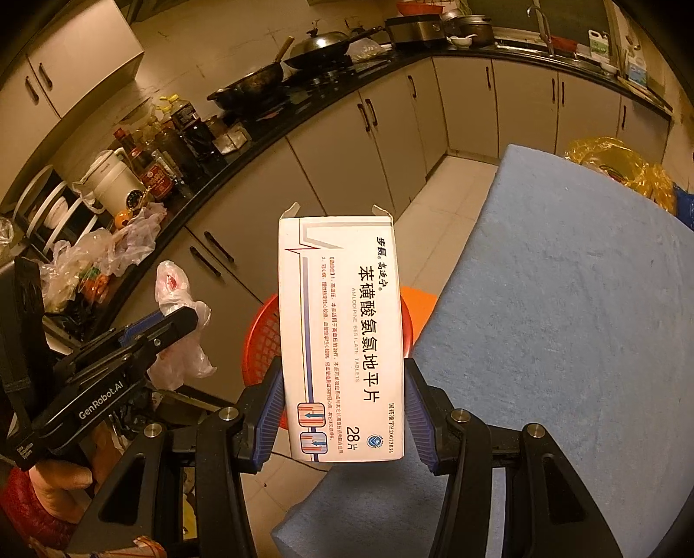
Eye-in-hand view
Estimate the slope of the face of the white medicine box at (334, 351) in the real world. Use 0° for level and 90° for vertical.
33°

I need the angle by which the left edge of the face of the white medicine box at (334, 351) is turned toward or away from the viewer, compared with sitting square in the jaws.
0°

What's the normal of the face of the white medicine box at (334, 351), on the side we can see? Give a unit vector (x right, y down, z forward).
(0.01, -0.14, -0.99)

